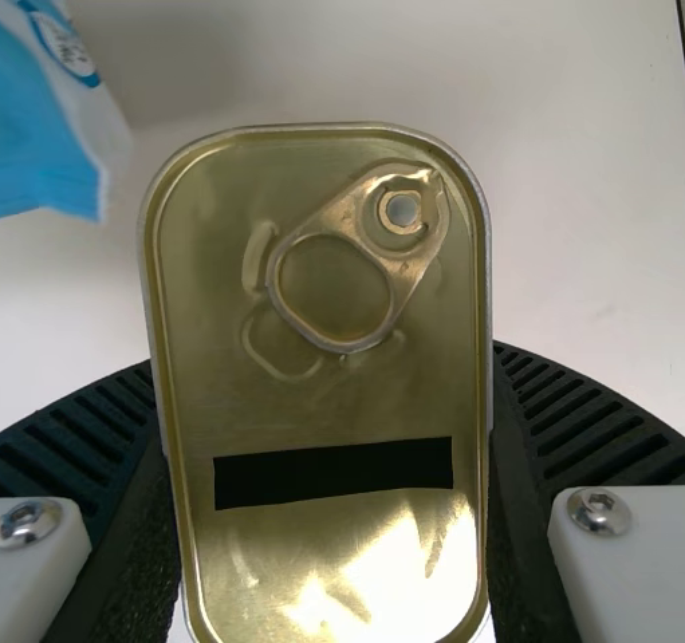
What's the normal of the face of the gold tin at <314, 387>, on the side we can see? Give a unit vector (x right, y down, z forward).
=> [0.03, 0.14, -0.99]
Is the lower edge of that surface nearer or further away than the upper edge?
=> Further away.
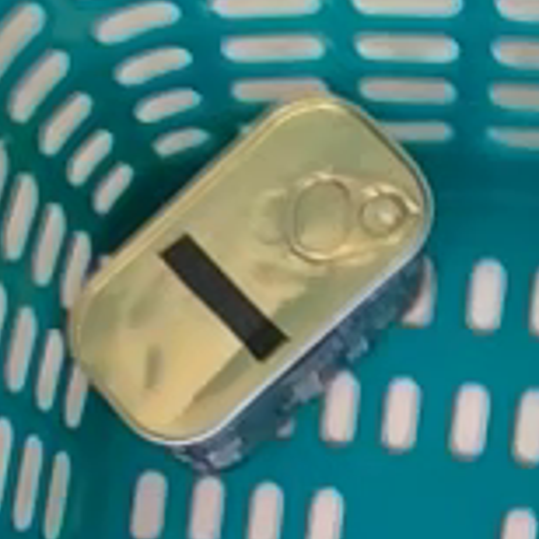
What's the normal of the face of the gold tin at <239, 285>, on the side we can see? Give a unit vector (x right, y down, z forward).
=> [-0.12, -0.34, -0.93]
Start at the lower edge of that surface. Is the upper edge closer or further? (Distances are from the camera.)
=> Further.
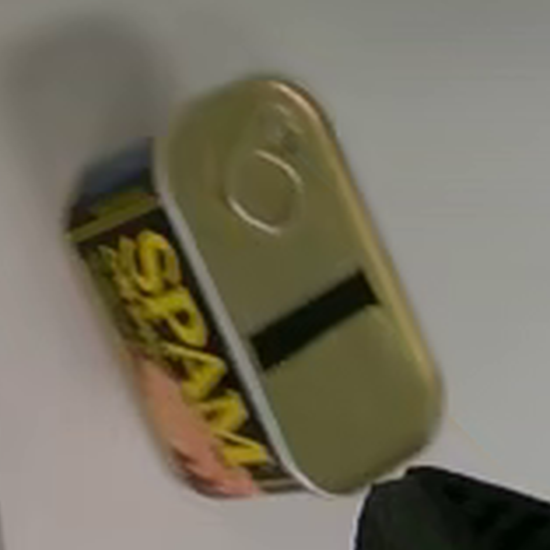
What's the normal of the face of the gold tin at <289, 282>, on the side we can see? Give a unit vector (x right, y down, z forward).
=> [0.51, -0.17, -0.84]
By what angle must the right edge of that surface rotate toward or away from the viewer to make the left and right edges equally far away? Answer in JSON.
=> {"turn": "toward", "degrees": 32}
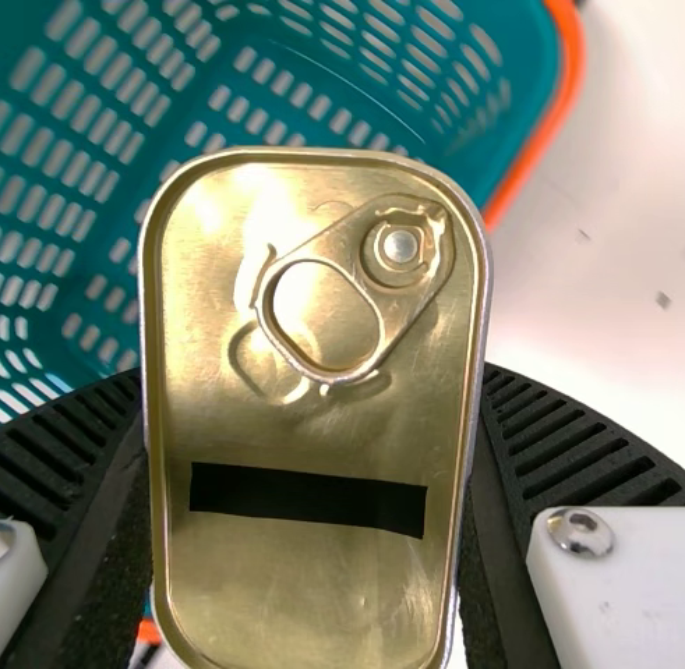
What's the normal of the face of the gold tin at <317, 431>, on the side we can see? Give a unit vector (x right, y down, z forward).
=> [-0.10, 0.14, -0.99]
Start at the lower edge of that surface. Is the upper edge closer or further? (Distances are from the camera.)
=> Closer.
